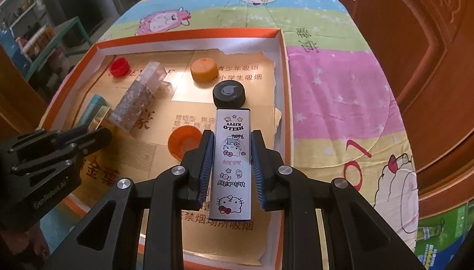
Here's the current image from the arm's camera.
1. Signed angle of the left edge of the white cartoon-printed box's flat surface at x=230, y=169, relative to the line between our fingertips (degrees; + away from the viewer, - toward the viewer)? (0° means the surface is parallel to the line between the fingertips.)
0
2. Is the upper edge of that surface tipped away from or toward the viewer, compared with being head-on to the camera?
away
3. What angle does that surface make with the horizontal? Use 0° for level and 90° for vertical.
5°
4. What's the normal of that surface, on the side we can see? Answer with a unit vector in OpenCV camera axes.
x=0.02, y=-0.40, z=-0.92
